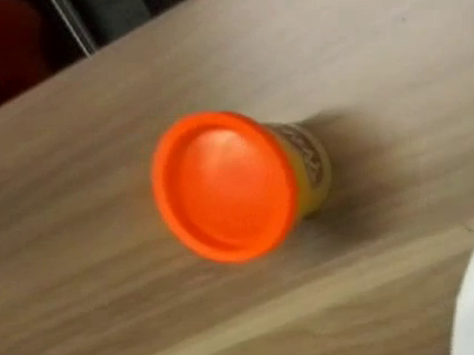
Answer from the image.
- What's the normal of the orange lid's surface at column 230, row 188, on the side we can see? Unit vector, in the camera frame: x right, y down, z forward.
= [-0.53, 0.11, -0.84]
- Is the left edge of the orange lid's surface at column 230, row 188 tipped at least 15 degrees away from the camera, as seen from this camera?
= Yes
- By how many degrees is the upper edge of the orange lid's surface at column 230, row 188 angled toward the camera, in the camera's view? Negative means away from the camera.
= 8
